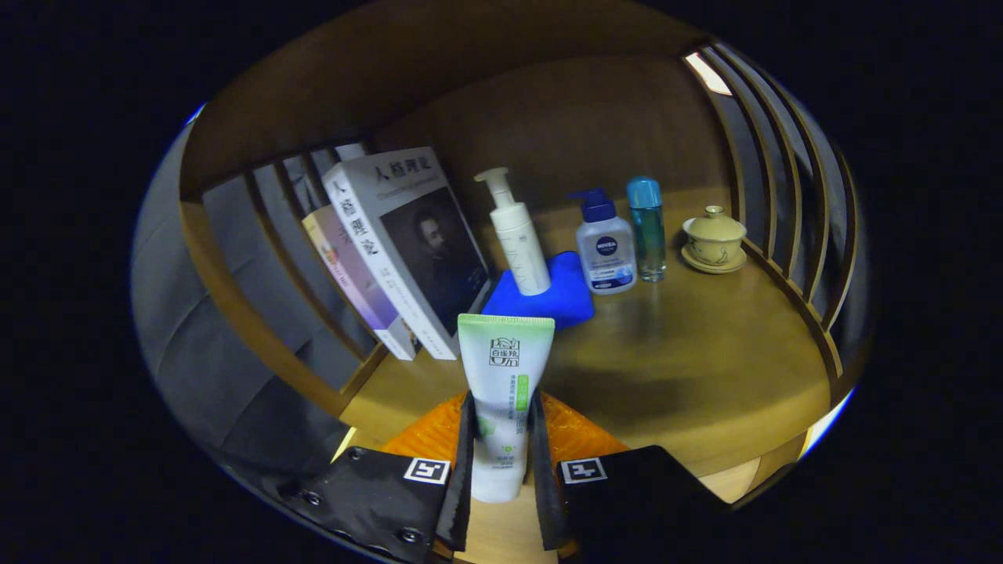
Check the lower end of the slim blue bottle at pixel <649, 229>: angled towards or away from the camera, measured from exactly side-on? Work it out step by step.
Ends: lower <651, 283>; upper <640, 176>
Axis, upper to lower (right, down, forward): [0.32, 0.82, 0.47]
Result: away
